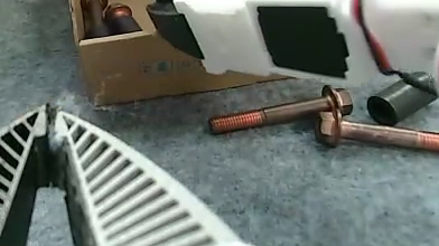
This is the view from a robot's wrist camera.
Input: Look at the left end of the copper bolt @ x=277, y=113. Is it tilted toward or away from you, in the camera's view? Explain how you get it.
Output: Ends: left x=210, y=128; right x=351, y=98
Axis, right to left (right, down, forward): x=-0.96, y=0.24, z=-0.14
Result: toward
